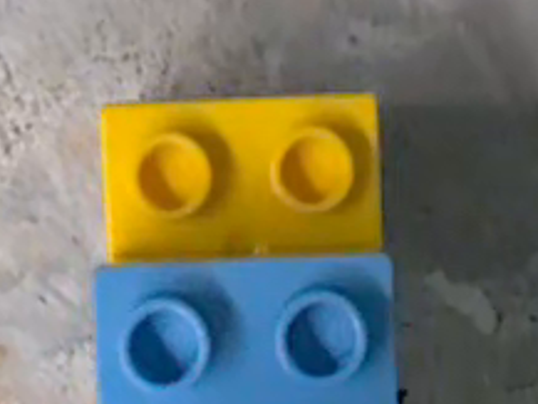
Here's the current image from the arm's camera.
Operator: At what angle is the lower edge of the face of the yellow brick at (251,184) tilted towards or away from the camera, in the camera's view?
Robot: 4 degrees away
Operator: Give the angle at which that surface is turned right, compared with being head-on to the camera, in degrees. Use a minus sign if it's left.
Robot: 3
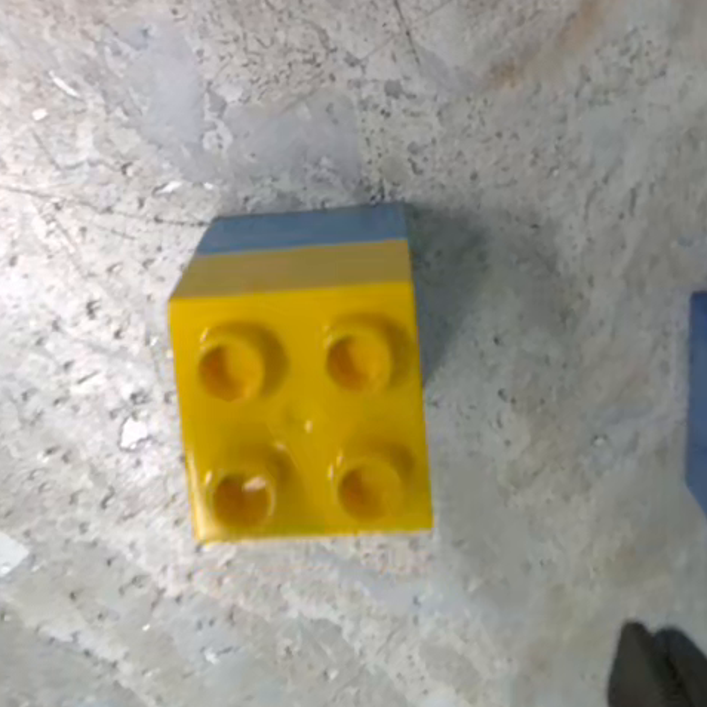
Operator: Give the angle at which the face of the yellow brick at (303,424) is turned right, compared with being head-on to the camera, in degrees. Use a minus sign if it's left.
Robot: 2
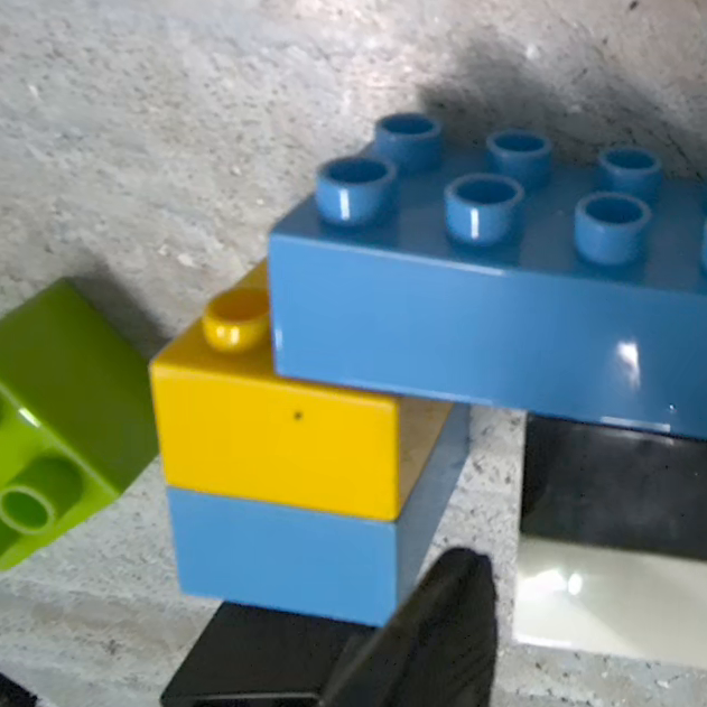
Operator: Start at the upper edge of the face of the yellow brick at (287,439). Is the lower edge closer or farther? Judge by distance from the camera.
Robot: farther
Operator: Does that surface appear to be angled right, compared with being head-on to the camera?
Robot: no
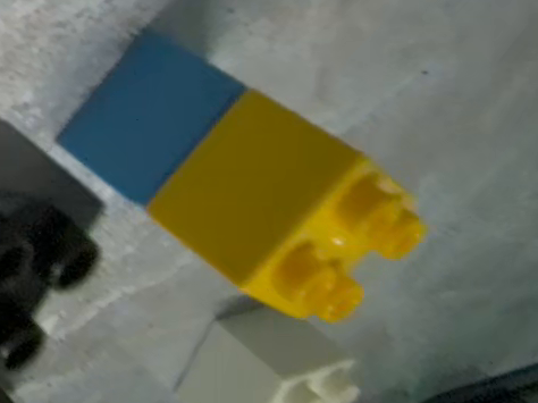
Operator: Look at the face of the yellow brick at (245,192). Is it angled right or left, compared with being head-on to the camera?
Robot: left
